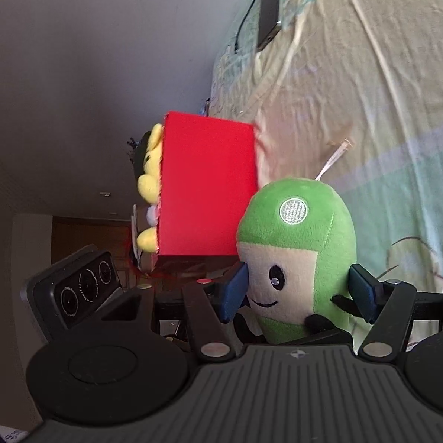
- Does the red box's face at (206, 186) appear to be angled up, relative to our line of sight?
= Yes
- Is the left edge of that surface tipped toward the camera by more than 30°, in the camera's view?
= No
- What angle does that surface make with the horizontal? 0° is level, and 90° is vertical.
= 89°
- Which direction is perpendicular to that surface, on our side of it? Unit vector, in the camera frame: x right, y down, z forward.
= (0.27, -0.16, -0.95)
